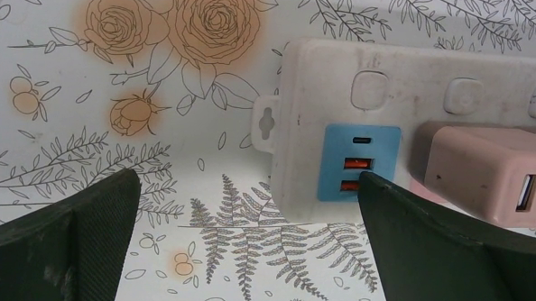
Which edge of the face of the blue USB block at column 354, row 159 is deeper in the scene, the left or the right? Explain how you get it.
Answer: Normal (right, down, forward): [0.20, 0.29, -0.94]
Result: Right
